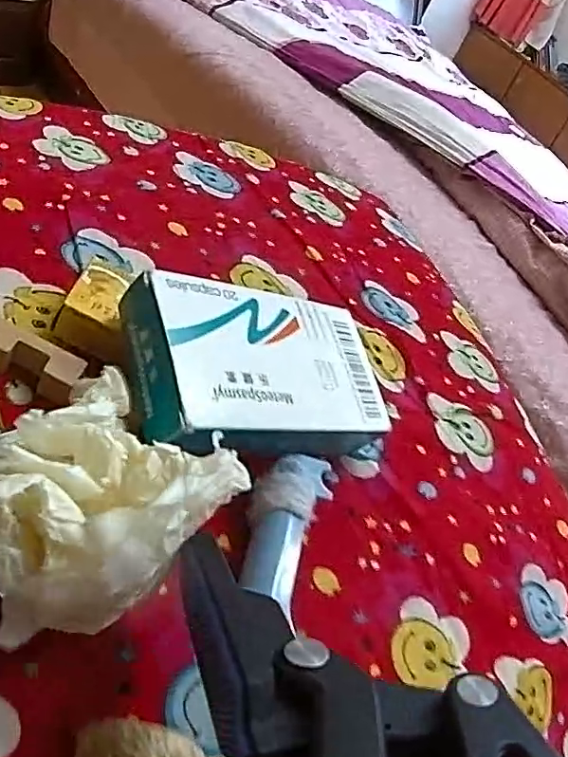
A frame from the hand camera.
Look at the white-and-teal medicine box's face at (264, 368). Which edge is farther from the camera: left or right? right
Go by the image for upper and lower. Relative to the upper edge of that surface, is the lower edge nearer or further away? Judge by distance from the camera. nearer
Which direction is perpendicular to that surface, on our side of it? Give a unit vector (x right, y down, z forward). (0.65, -0.48, -0.59)
